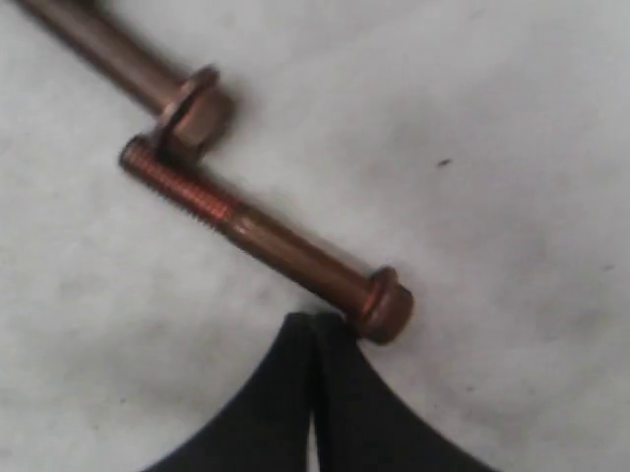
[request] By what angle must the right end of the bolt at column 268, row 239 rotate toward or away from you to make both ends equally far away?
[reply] Turn it toward me by 7°.
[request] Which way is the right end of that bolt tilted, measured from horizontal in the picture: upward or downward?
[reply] Downward.
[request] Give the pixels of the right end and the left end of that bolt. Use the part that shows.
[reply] column 405, row 325 and column 123, row 150
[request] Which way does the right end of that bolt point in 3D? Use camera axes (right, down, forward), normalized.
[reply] [0.83, 0.53, 0.19]
